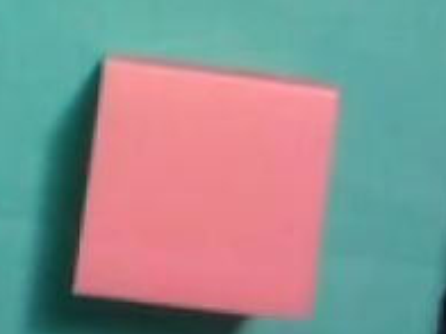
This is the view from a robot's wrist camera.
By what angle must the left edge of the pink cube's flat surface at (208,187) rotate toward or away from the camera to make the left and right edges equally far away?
turn it away from the camera by 3°
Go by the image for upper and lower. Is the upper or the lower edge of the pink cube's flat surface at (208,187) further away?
the lower edge
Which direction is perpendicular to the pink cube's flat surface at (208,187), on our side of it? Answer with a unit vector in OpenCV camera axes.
[0.07, 0.17, -0.98]
